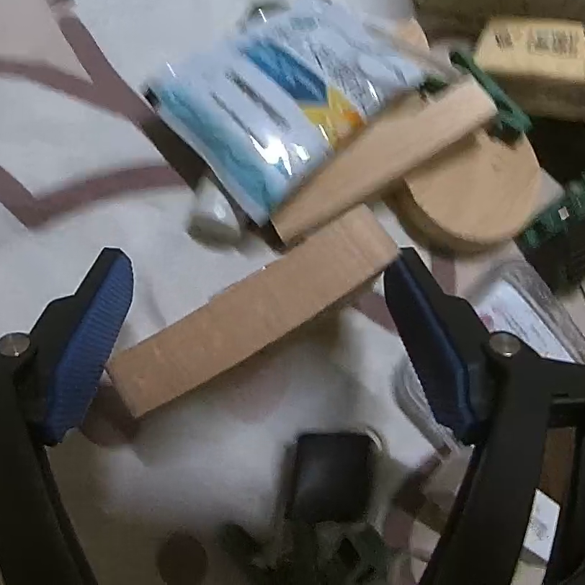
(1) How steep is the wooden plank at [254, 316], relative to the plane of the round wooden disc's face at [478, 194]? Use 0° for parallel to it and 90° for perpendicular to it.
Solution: 5 degrees.
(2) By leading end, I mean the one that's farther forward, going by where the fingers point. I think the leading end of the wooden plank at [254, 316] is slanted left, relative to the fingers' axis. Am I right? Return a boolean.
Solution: False
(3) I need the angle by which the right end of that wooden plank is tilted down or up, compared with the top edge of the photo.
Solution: Up by 32 degrees.
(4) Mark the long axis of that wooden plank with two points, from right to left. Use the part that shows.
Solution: [384, 227] and [118, 393]
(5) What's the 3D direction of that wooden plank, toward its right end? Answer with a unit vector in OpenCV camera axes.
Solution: x=0.83, y=-0.55, z=0.07
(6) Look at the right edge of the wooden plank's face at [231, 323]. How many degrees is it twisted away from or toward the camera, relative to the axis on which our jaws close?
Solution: Toward by 7 degrees.
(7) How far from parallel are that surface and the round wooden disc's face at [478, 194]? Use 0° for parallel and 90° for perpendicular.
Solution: 6 degrees.
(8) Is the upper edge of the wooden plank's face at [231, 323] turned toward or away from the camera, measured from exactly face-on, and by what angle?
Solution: Away by 7 degrees.
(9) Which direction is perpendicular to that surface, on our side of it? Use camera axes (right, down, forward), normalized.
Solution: x=-0.03, y=-0.18, z=-0.98
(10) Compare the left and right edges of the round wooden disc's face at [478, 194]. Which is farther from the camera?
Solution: Right.
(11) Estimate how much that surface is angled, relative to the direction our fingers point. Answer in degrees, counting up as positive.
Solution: 44
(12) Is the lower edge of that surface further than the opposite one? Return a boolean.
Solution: False
